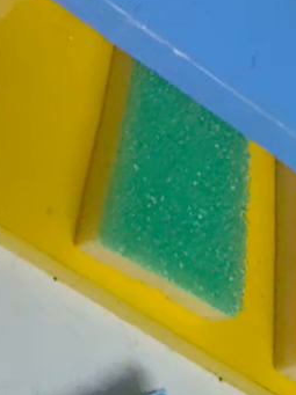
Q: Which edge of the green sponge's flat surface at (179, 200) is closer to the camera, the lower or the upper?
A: The lower edge.
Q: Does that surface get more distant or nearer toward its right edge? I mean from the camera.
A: More distant.
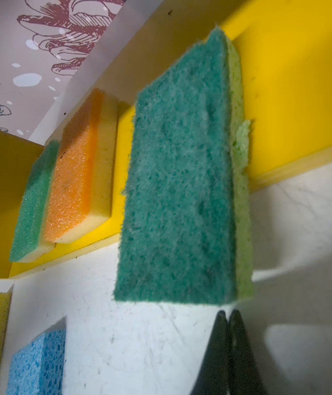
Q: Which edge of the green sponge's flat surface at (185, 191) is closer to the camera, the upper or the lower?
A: The lower edge.
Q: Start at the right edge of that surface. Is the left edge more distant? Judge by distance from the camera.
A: Yep.
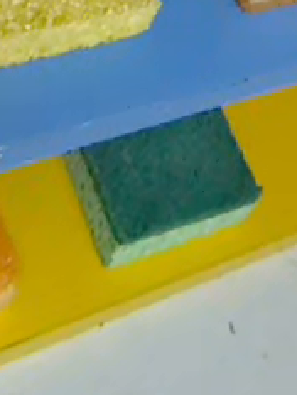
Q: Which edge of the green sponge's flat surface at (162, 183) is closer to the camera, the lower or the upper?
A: The lower edge.
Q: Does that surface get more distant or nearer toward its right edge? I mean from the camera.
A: More distant.
